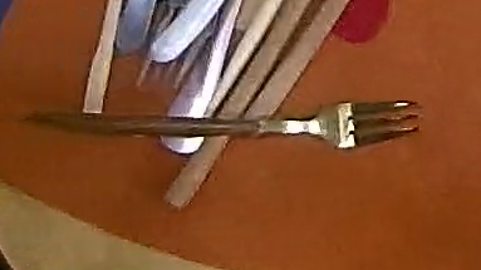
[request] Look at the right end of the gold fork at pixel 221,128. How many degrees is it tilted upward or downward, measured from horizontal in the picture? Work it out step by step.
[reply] Ends: right 419,117; left 23,114
Result: 0 deg.
